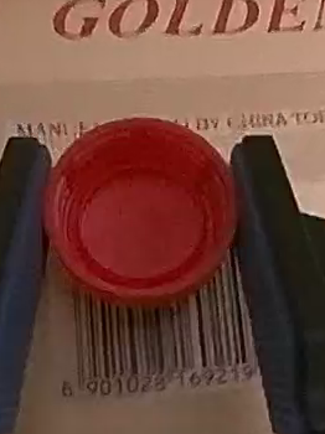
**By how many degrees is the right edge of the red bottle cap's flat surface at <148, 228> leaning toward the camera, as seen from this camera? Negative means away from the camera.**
-2

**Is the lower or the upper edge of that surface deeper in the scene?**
the upper edge

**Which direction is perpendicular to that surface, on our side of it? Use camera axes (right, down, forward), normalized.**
(0.04, -0.21, -0.98)

